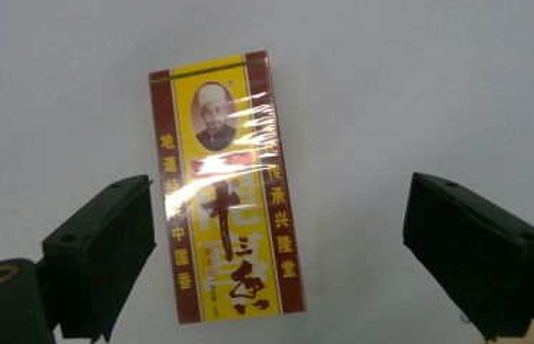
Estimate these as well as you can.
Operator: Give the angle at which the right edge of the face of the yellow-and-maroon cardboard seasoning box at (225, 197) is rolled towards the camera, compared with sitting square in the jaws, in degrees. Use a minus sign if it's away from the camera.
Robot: 6
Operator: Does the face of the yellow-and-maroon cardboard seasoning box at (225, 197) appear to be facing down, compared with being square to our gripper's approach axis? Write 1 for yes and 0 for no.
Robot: 0
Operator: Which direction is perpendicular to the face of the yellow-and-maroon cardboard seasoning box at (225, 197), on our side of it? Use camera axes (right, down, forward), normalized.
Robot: (-0.04, -0.08, -1.00)
